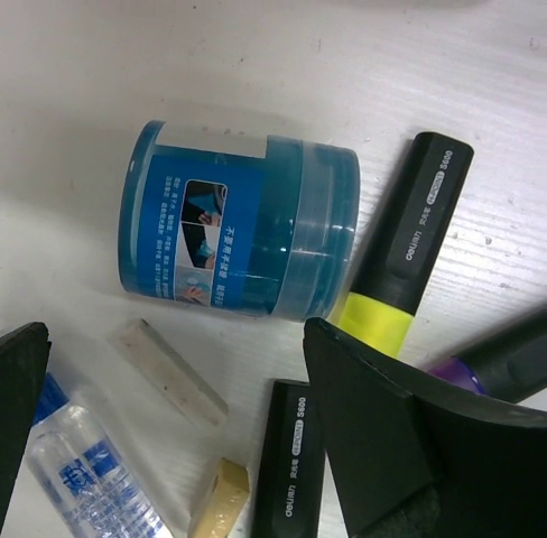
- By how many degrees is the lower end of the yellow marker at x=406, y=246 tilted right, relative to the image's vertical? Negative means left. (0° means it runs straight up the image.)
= -22
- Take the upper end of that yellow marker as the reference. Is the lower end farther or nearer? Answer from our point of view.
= nearer
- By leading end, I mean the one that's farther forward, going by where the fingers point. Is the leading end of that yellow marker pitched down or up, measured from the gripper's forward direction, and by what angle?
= 39° up
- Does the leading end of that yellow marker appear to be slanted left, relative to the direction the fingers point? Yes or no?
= no
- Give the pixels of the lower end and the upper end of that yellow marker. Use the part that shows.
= x=365, y=346 and x=451, y=136
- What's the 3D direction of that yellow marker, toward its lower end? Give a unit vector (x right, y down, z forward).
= x=-0.38, y=0.92, z=-0.09
